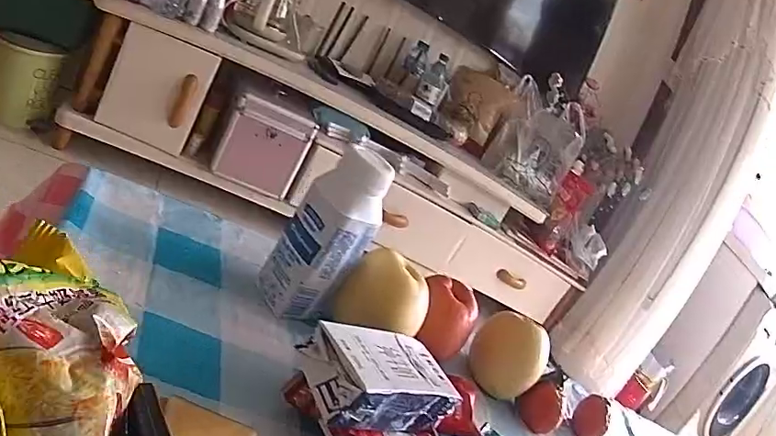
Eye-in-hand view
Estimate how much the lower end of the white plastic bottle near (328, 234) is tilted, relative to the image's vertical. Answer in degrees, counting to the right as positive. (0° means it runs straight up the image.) -30
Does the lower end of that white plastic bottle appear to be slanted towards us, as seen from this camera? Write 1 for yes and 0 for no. 0
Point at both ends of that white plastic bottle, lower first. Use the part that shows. (278, 315) and (373, 150)
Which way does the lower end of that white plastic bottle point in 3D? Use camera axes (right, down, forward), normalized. [-0.52, 0.82, 0.23]
